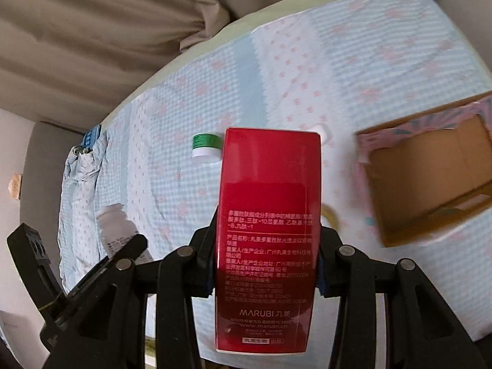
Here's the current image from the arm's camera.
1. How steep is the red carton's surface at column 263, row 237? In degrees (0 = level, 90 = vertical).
25 degrees
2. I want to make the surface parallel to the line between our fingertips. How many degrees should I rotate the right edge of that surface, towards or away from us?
Turn it 1 degree away from us
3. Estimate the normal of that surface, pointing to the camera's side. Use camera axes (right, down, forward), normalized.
x=-0.08, y=-0.12, z=-0.99
